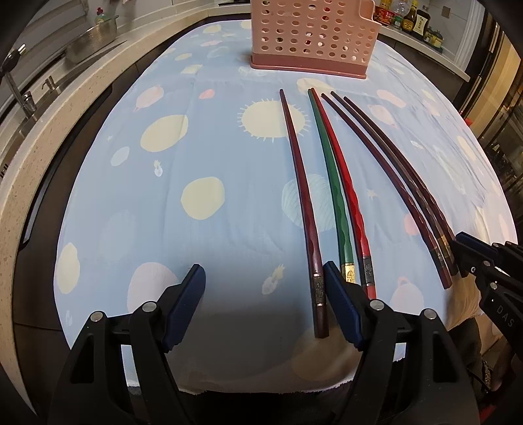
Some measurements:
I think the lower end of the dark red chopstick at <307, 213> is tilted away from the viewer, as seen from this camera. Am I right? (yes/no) No
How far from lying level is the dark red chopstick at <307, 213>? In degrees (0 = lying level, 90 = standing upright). 1 degree
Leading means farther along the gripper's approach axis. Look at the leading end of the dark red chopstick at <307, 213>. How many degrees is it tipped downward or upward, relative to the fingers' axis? 49 degrees up
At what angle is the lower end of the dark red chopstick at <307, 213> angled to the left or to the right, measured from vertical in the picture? 9 degrees right
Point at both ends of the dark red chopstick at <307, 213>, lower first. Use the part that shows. <322, 338> and <280, 89>
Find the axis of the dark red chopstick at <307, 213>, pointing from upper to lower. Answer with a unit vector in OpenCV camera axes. x=0.05, y=0.90, z=-0.44
